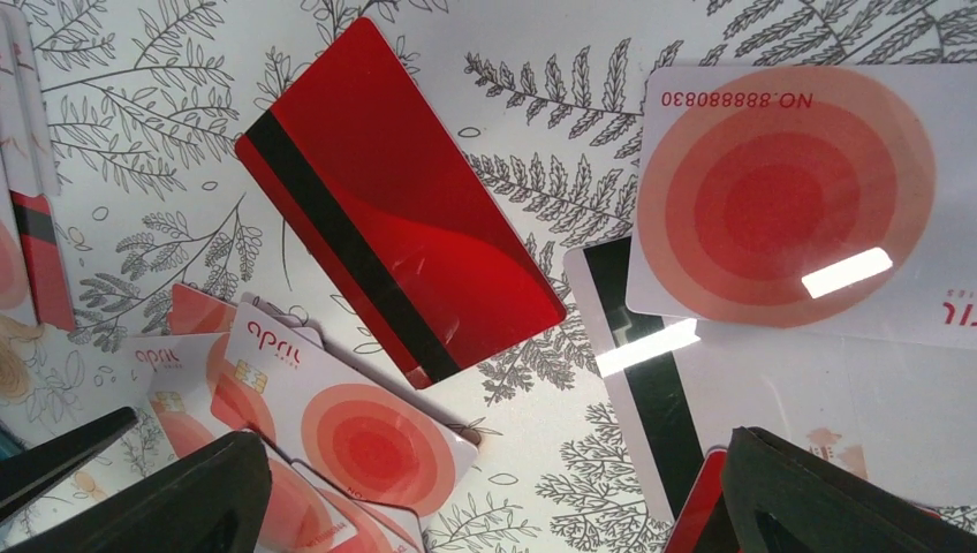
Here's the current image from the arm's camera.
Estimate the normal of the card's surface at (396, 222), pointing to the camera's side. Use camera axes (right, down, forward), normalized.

(-0.27, 0.37, -0.89)

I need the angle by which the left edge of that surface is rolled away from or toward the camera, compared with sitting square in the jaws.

14 degrees away.

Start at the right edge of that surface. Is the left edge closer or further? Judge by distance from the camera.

Further.

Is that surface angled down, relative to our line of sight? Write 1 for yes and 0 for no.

1

